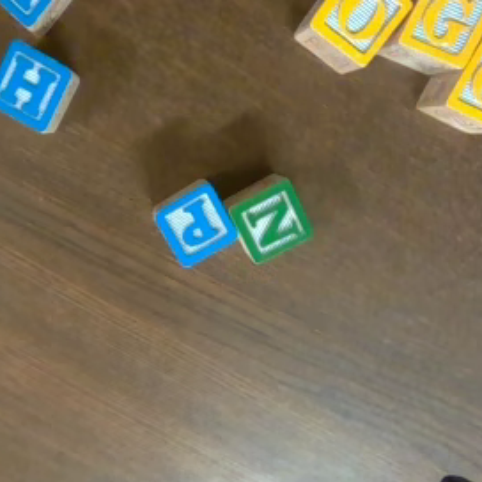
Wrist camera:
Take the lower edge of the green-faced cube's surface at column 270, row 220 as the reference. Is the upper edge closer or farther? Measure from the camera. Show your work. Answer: Normal (right, down, forward): (0.12, 0.19, -0.97)
Result: Closer.
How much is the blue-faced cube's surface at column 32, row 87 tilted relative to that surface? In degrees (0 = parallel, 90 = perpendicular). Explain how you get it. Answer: Normal (right, down, forward): (0.15, 0.17, -0.97)
Other normal: (0.12, 0.19, -0.97)
Result: 2°.
